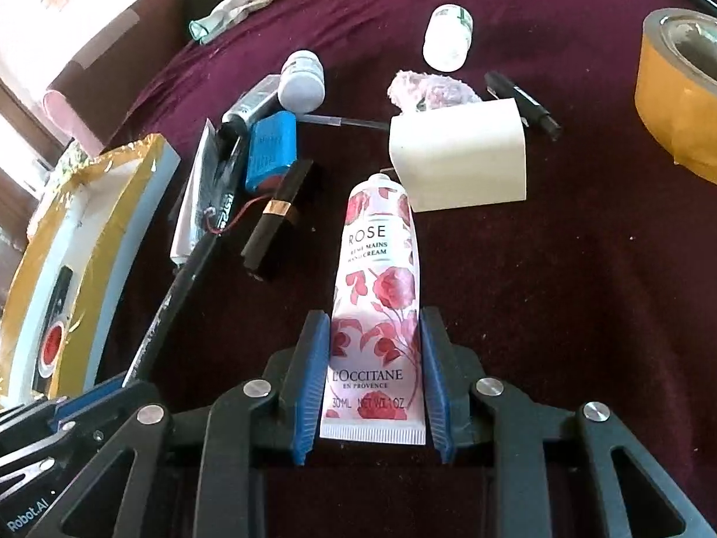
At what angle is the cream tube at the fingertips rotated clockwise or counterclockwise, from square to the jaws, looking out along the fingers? 1 degree CW
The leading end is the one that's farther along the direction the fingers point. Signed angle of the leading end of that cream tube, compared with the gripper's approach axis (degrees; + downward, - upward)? -47
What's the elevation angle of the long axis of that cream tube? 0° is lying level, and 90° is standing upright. 4 degrees
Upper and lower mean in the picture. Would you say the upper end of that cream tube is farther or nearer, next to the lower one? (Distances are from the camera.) Farther
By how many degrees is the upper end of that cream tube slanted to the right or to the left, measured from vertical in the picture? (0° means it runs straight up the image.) 0 degrees
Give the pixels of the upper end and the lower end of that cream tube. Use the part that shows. (378, 174) and (376, 444)
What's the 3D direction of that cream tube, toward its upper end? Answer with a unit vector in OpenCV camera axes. x=0.03, y=-0.92, z=0.38
